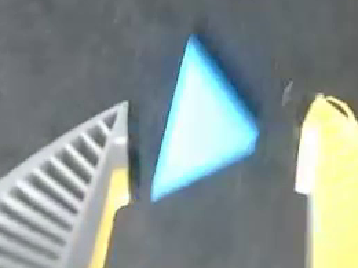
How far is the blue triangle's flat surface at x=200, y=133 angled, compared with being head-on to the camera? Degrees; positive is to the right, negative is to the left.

2

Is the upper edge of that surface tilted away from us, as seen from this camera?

no

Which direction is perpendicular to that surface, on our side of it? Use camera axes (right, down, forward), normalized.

(0.00, 0.60, -0.80)

